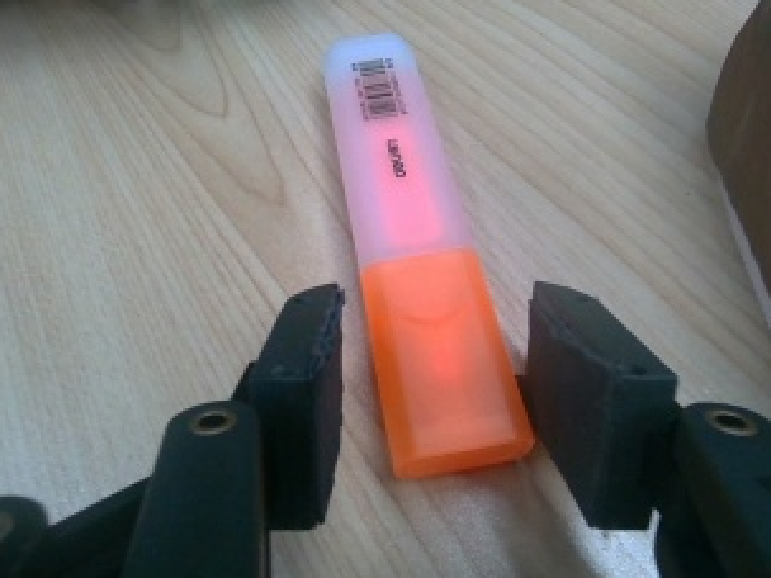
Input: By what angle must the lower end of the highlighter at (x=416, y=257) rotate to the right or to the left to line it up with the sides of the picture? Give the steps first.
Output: Ends: lower (x=464, y=470); upper (x=365, y=34)
Result: Turn it 13° left.
